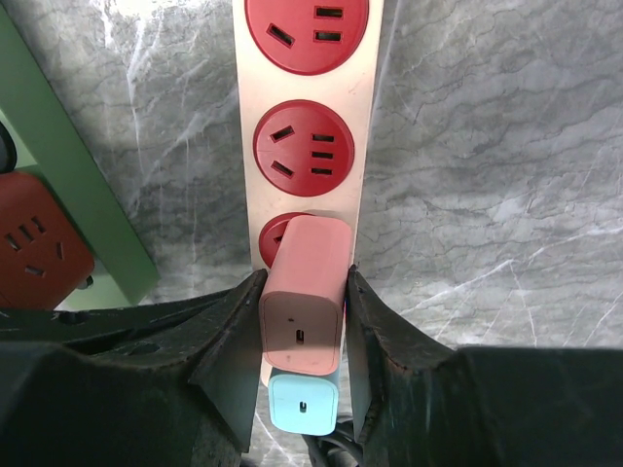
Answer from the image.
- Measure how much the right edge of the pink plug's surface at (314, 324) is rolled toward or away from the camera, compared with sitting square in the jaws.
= toward by 7°
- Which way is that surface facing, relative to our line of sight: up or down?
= down
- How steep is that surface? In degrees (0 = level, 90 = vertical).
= 4°
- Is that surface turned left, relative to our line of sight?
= yes
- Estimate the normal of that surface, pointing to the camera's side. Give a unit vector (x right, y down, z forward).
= x=-0.15, y=0.53, z=-0.83
